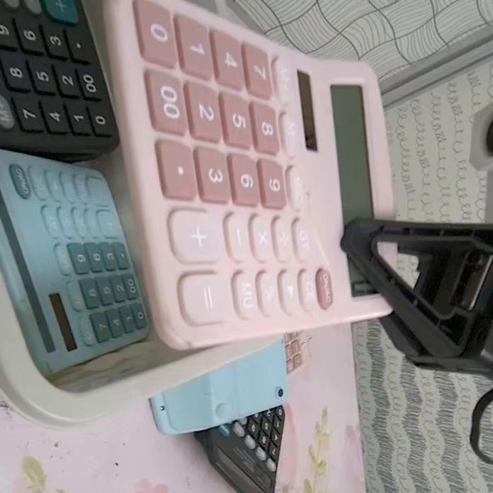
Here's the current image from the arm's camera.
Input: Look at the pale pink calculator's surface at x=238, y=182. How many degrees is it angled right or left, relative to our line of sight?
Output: 43 degrees right
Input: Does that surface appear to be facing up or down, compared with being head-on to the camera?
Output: Up
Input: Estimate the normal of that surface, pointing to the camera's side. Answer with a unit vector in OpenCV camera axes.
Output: [0.66, -0.24, -0.71]
